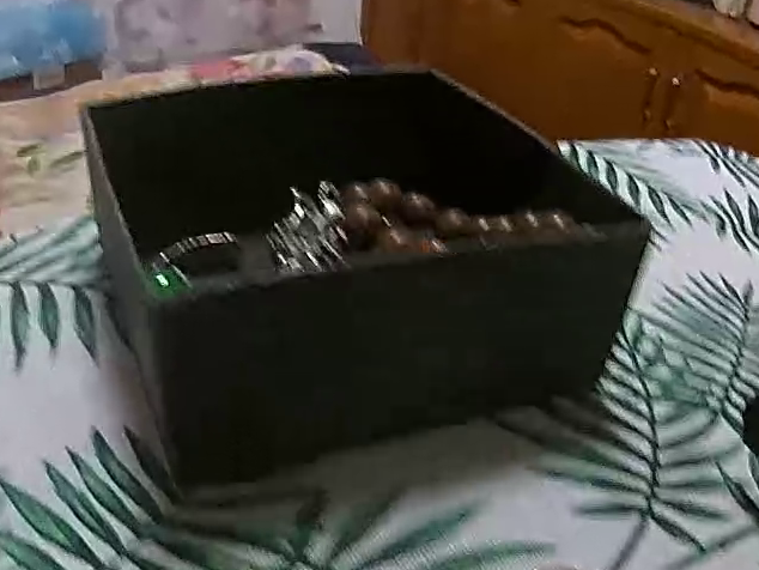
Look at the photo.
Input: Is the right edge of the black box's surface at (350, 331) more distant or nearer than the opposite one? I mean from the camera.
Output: More distant
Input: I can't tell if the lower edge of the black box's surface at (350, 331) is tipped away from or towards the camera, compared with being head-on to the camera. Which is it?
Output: Away
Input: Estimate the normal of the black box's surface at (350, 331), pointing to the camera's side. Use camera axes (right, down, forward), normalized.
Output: x=0.41, y=0.54, z=-0.73
